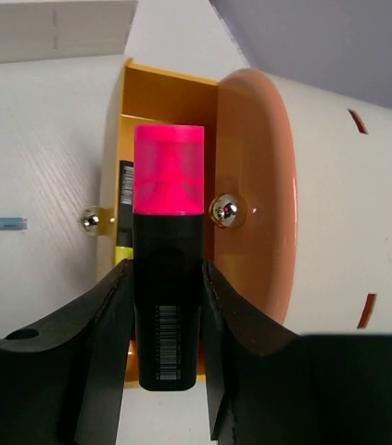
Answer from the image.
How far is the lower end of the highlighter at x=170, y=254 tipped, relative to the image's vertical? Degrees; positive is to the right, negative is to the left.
-1
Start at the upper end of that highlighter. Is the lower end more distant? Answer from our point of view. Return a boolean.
True
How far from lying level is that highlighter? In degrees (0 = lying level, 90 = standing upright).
16 degrees
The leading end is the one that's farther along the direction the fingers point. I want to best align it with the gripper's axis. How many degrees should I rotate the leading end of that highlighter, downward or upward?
Turn it 46 degrees downward
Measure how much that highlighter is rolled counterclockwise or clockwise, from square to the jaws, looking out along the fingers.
1 degree clockwise
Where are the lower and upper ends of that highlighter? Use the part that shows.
x=168, y=390 and x=173, y=125
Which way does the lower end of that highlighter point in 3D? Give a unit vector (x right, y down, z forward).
[-0.03, 0.99, 0.10]
